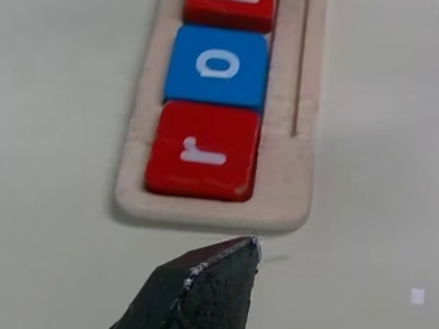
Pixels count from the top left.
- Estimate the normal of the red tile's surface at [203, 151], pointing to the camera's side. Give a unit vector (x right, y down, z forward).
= x=-0.05, y=-0.48, z=-0.88
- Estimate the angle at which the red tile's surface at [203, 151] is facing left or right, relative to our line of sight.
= left by 5°
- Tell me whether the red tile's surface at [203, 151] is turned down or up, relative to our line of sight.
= up
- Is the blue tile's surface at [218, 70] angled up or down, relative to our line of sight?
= up
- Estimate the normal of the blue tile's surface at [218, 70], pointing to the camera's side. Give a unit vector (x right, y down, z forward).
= x=-0.07, y=-0.47, z=-0.88
